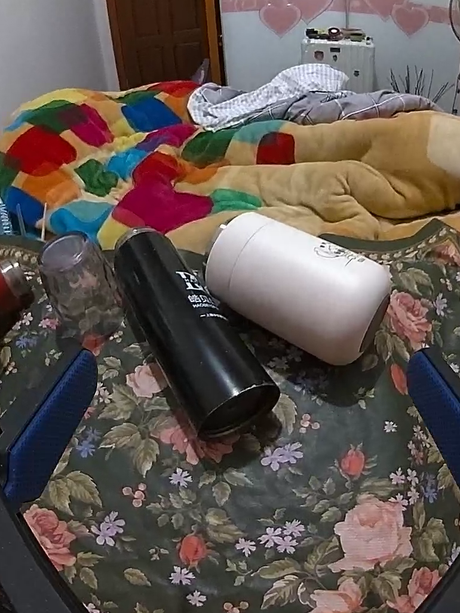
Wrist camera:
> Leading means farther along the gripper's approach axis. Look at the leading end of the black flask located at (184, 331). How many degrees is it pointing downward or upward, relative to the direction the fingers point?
23 deg up
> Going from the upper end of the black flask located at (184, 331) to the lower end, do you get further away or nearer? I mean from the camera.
nearer
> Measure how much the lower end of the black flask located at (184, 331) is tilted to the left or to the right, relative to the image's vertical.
32 deg right
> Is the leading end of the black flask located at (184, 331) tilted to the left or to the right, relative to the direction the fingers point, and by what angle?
34 deg left
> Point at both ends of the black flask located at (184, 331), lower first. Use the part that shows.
(247, 425) and (126, 232)
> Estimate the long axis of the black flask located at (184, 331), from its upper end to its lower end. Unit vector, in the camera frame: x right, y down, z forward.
[0.49, 0.62, -0.61]
